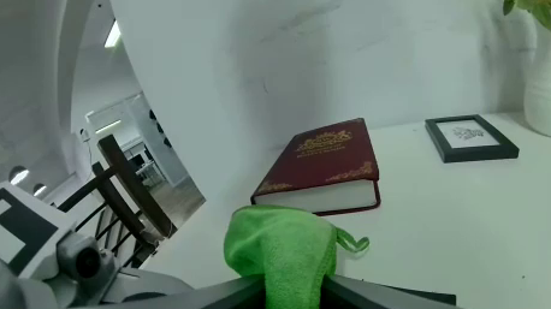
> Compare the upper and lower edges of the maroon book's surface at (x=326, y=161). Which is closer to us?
lower
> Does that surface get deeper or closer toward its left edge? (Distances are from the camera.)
deeper
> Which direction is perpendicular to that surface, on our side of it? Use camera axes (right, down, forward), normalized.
(-0.40, -0.87, -0.30)
